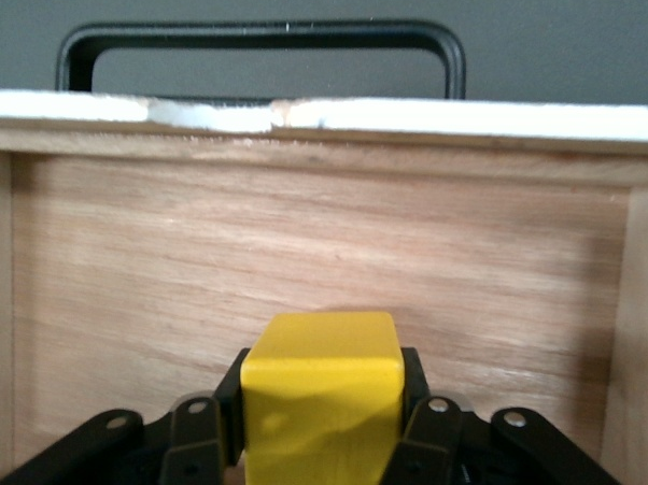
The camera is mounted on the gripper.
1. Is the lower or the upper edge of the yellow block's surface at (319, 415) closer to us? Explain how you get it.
Normal (right, down, forward): x=-0.04, y=0.12, z=-0.99
Result: Upper
